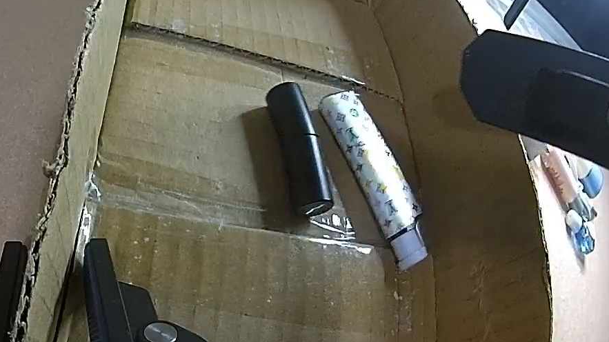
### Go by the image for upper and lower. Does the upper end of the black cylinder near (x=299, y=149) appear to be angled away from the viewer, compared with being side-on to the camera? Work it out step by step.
Ends: upper (x=282, y=83); lower (x=313, y=217)
Axis, lower to upper (right, down, forward): [-0.21, -0.89, 0.41]
Result: yes

